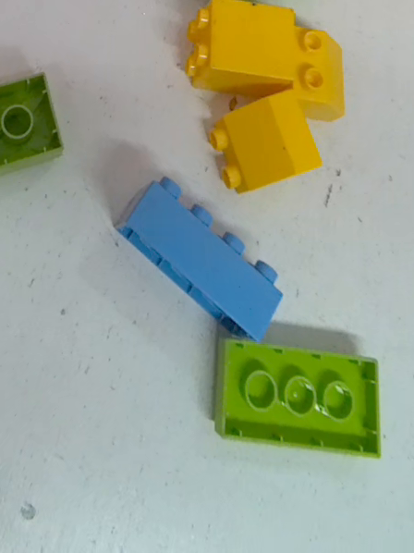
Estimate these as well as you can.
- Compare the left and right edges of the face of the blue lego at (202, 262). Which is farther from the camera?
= Right.
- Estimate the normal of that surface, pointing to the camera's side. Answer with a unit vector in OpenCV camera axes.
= (0.26, 0.01, -0.97)
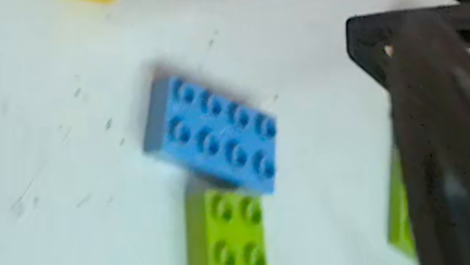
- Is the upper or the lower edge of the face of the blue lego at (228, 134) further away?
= Upper.
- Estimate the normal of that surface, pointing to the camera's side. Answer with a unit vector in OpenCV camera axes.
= (0.55, -0.13, -0.83)
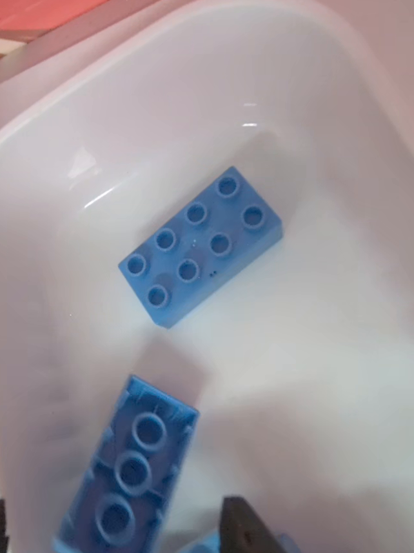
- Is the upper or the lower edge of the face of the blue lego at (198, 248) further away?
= Upper.
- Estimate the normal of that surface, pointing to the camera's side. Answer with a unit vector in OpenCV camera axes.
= (-0.16, -0.19, -0.97)
